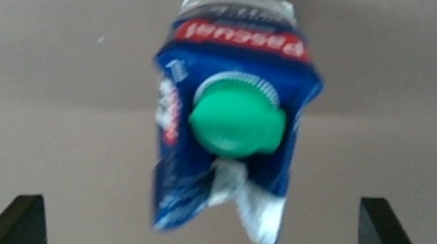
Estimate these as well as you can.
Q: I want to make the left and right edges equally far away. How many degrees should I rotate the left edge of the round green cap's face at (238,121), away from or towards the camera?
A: 0°
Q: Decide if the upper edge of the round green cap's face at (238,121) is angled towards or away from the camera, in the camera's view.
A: Towards
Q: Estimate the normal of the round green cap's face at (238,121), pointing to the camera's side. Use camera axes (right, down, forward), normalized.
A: [-0.04, 0.42, -0.91]
